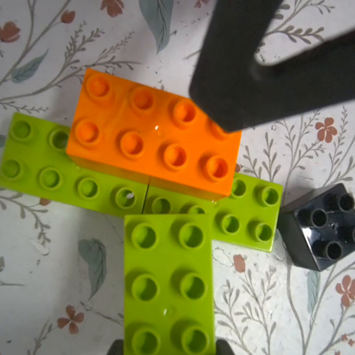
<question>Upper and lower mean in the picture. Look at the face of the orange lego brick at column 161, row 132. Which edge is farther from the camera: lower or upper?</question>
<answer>Upper.</answer>
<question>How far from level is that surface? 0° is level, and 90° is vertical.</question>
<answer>4°.</answer>
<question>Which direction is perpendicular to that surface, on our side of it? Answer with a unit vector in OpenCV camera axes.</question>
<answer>x=0.08, y=-0.14, z=-0.99</answer>
